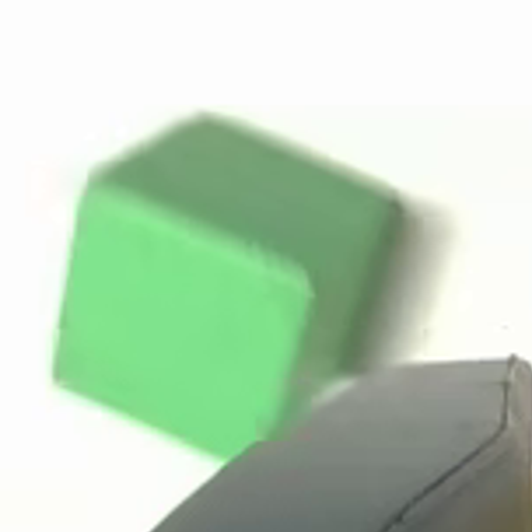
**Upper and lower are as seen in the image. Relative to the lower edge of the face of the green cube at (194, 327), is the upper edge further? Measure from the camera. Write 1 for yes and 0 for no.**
0

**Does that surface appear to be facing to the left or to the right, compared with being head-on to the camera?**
left

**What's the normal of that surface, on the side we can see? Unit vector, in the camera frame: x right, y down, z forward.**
[-0.40, 0.34, -0.85]

